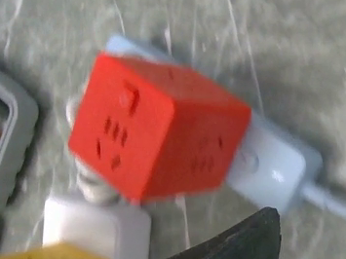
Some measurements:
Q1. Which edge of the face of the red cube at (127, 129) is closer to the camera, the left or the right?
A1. The right edge.

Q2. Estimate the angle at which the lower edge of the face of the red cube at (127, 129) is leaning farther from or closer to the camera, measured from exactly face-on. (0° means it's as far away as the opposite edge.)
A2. Farther from the camera by 4°.

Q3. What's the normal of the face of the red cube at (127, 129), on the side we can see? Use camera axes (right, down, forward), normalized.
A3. x=-0.69, y=0.04, z=-0.73

